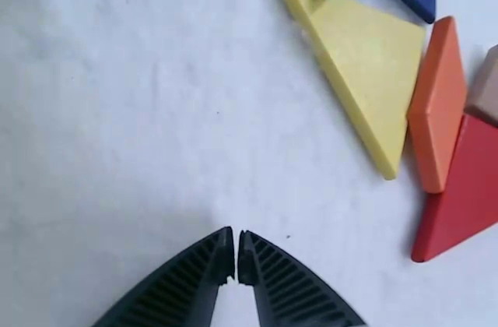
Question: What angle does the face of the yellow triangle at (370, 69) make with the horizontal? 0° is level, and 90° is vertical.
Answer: 3 degrees

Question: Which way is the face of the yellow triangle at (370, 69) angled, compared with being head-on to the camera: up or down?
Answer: up

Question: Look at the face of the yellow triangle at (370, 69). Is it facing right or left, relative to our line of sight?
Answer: right

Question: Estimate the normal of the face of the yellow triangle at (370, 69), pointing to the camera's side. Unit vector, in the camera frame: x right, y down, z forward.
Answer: x=0.23, y=-0.16, z=-0.96

